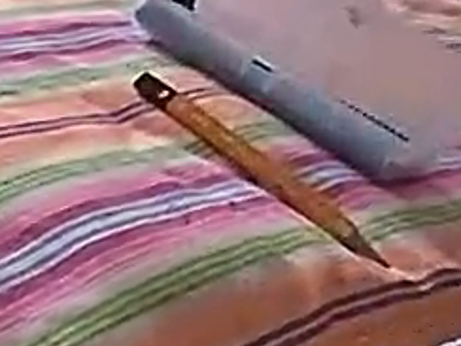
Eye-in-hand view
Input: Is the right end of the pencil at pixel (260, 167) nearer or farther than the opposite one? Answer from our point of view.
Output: Nearer
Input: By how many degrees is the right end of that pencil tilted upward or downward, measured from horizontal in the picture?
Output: Down by 36°
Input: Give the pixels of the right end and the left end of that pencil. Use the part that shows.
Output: (383, 262) and (133, 79)
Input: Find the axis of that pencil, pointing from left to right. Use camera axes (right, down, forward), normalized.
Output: [0.69, 0.51, -0.52]
